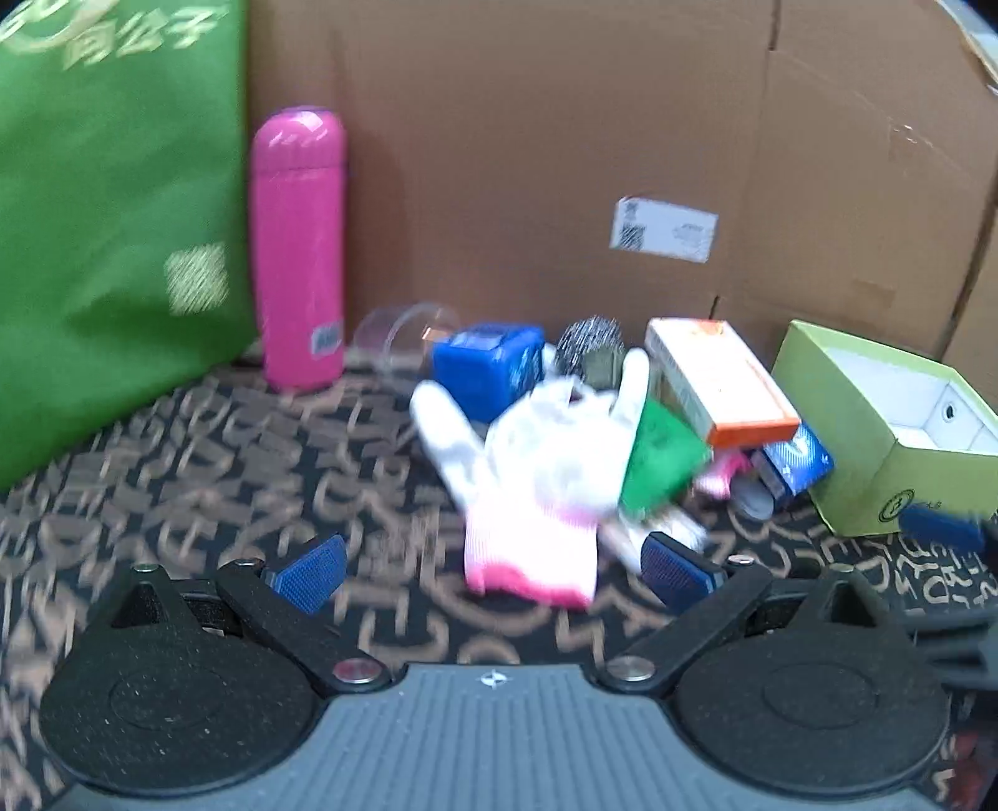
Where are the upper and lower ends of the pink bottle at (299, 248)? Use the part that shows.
(305, 107) and (307, 391)
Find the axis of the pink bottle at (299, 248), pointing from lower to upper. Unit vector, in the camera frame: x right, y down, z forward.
x=0.10, y=-0.88, z=-0.46
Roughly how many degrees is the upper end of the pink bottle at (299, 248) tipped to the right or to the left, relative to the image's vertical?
to the left by 1 degree
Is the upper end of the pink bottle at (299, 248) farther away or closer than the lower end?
closer
